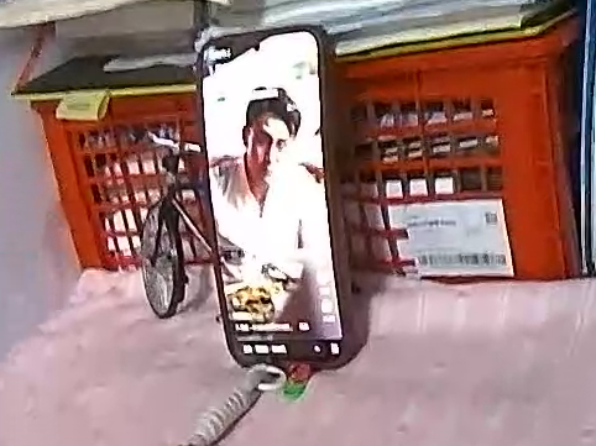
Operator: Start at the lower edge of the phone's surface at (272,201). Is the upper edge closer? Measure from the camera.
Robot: Yes
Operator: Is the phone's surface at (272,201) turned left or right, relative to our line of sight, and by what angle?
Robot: 31° left
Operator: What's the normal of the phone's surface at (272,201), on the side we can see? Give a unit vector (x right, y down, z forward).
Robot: x=-0.47, y=0.21, z=-0.86
